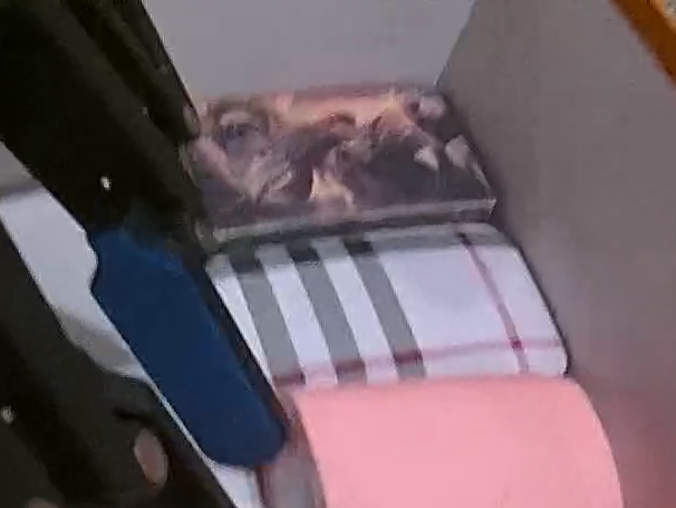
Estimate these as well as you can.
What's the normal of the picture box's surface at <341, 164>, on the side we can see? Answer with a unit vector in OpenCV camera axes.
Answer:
x=0.16, y=-0.59, z=-0.79
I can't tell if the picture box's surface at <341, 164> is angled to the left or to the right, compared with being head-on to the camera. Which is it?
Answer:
right
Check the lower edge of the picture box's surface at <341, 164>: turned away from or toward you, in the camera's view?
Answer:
toward
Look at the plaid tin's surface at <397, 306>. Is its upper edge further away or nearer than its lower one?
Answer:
further away
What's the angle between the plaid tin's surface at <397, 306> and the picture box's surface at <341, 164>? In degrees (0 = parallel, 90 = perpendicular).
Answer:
2 degrees
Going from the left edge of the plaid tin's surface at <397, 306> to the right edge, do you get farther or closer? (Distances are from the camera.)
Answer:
farther
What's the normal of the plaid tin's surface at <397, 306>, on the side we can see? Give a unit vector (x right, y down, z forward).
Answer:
x=0.16, y=-0.62, z=-0.77
